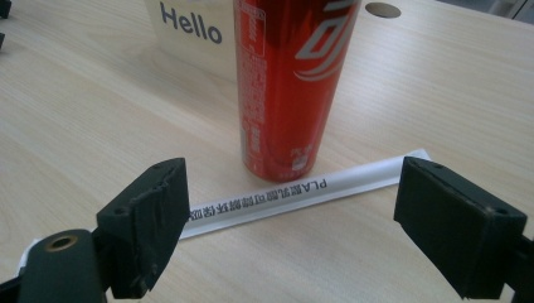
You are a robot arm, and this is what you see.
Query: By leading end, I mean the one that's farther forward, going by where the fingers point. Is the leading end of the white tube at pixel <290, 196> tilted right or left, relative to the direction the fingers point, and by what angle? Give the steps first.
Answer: Ends: right <407, 167>; left <178, 224>
Axis, left to right (right, down, forward): x=0.96, y=-0.20, z=0.22
Fingers: x=-0.01, y=-0.31, z=0.95
Result: right by 75°
